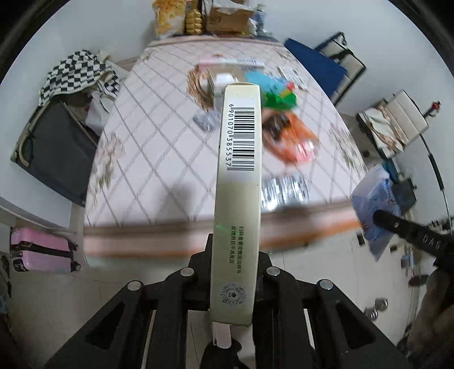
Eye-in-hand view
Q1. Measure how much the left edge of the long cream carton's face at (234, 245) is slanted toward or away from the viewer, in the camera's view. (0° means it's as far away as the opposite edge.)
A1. away by 5°

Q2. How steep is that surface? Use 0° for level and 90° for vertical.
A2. 15°

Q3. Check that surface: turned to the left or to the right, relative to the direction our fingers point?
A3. left

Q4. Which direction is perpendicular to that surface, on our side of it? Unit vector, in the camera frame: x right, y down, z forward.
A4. x=-0.12, y=-0.23, z=-0.97

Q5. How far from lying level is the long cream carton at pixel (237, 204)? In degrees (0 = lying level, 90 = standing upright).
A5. 10°

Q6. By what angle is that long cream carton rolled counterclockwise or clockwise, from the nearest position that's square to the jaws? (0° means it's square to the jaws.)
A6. CW by 3°

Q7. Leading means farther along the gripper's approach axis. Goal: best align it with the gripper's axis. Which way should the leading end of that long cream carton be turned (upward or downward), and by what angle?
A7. turn it down by 64°

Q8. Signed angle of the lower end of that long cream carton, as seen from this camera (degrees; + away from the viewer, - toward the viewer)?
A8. -12

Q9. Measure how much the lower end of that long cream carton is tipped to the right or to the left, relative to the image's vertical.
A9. left by 2°

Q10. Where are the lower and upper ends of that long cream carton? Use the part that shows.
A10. (230, 326) and (240, 82)

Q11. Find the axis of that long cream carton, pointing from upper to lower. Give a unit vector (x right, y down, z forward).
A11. x=-0.05, y=0.97, z=-0.23

